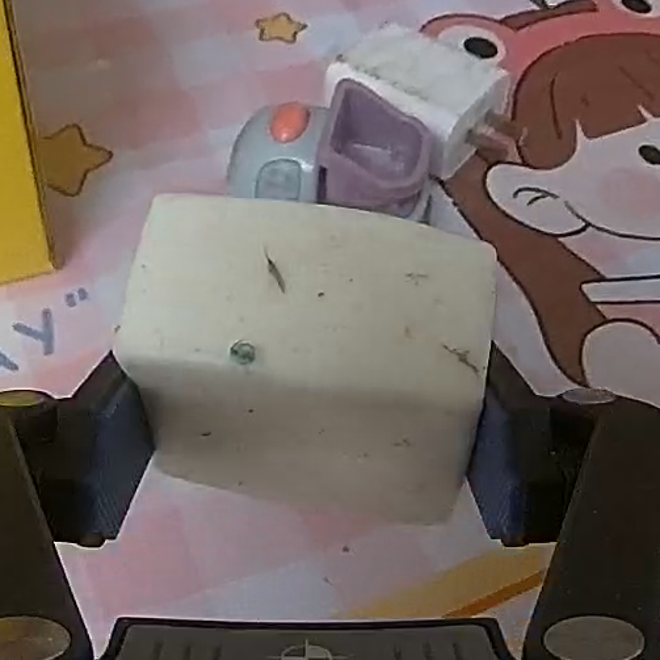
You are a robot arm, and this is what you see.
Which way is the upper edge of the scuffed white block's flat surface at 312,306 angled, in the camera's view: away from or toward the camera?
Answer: away from the camera
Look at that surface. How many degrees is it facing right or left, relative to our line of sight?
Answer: 0 deg
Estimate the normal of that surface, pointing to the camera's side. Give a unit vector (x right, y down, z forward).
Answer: x=0.01, y=-0.47, z=-0.88
